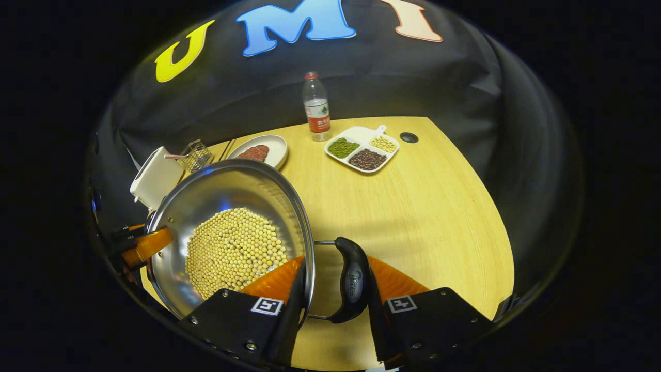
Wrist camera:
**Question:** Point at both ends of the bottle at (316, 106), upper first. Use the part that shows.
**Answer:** (310, 71) and (322, 141)

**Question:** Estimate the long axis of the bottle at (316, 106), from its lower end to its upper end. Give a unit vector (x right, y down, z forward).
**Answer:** (-0.11, -0.73, -0.67)

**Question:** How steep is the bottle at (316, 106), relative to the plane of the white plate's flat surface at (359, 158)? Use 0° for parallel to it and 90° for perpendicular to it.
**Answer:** 78 degrees

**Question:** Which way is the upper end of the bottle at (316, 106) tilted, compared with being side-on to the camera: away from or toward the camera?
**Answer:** toward

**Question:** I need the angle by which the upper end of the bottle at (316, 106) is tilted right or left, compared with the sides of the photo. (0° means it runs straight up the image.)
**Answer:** 10 degrees left

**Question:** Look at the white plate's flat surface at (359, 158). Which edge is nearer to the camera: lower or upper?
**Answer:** lower

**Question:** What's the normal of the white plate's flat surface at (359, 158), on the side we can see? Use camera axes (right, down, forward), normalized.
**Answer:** (-0.16, -0.58, -0.80)

